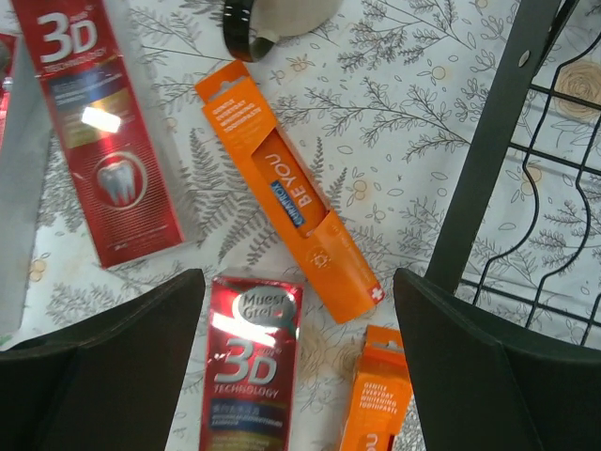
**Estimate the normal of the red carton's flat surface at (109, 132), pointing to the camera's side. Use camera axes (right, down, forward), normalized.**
[-0.05, 0.01, -1.00]

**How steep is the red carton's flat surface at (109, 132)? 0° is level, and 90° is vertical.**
0 deg

